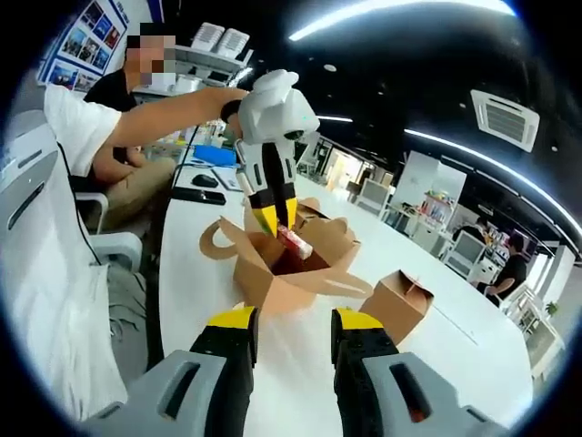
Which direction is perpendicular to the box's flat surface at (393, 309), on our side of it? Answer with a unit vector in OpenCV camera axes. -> [-0.77, -0.05, -0.64]
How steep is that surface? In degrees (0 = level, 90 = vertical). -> 89 degrees
